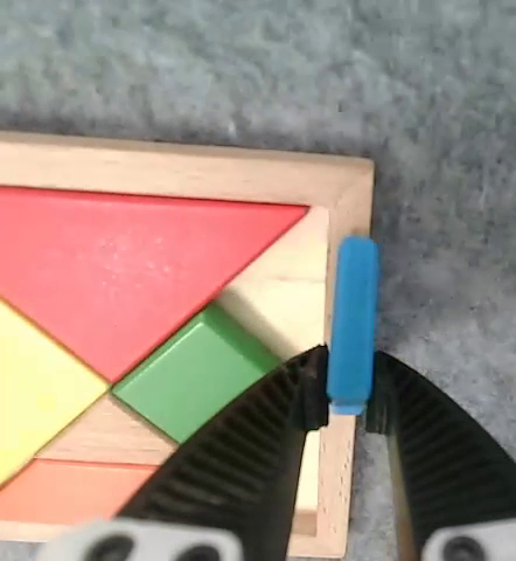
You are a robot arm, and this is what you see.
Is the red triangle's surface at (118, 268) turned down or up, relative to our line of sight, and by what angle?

26° down

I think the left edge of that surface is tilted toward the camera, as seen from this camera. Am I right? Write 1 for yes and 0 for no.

0

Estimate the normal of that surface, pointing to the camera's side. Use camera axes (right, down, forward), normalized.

[-0.21, 0.41, -0.89]

